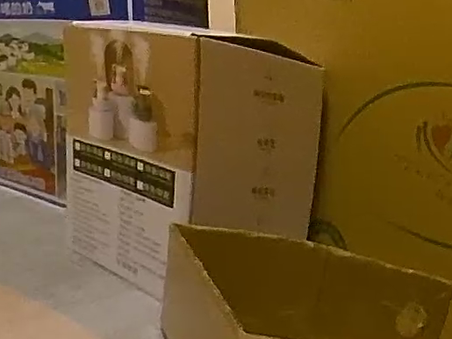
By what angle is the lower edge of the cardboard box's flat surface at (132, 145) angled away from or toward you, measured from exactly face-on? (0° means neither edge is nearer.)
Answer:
Away by 3°.
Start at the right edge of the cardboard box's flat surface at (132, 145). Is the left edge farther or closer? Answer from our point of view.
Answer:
Farther.
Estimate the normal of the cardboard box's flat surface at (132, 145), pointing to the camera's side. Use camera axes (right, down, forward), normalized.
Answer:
x=-0.66, y=0.02, z=-0.75
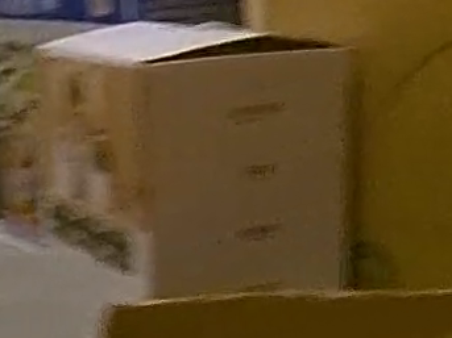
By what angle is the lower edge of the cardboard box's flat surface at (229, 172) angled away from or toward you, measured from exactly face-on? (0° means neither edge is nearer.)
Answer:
Away by 12°.
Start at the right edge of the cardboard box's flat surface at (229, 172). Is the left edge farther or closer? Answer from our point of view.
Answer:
Closer.
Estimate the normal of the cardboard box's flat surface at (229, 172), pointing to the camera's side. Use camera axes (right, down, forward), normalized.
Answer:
x=0.55, y=0.17, z=-0.82
